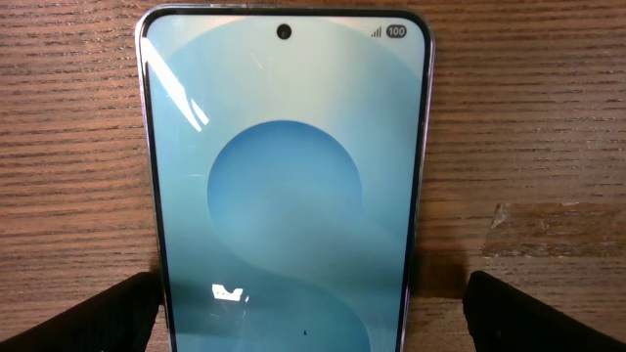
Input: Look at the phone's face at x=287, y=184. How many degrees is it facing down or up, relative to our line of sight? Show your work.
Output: Normal (right, down, forward): [0.00, 0.22, -0.98]
Result: 14° down
